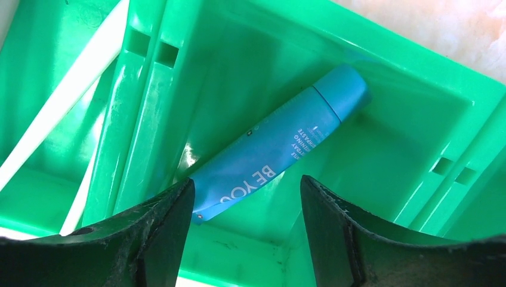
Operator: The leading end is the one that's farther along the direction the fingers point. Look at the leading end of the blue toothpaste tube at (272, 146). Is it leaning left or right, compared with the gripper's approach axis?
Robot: right
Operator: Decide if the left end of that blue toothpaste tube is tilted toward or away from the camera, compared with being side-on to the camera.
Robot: away
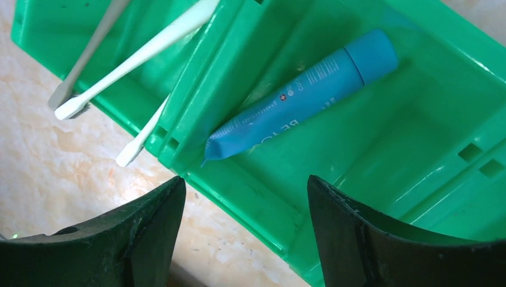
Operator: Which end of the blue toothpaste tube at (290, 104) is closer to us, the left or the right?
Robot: right
